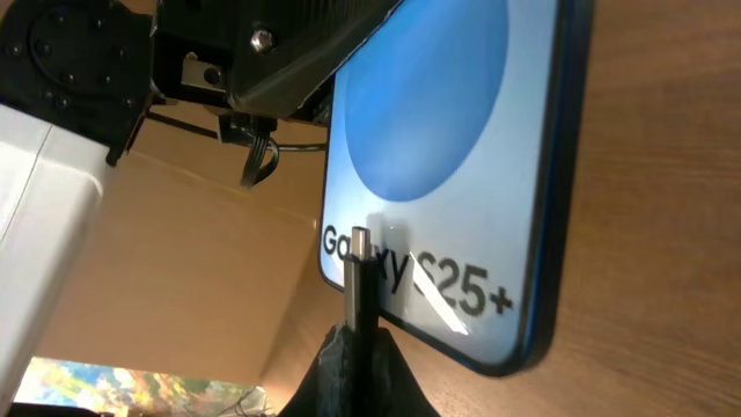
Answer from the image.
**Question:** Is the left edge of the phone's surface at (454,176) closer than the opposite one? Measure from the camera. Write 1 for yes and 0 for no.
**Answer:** 0

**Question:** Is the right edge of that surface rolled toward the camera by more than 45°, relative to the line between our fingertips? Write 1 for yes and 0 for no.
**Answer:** 1

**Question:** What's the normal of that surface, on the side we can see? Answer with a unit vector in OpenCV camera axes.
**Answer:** [-0.82, -0.07, -0.57]

